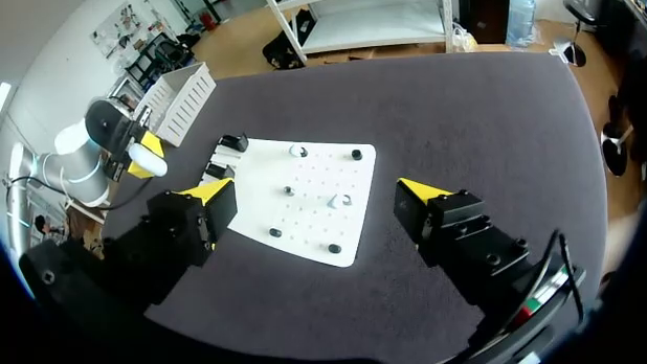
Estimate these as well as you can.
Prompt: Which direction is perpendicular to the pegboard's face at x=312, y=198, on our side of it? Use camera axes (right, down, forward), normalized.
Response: x=-0.35, y=-0.35, z=-0.87

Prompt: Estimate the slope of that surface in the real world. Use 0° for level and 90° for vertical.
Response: 1 deg

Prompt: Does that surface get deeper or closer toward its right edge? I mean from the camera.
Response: Closer

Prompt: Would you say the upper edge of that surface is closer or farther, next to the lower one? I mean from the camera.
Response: Farther

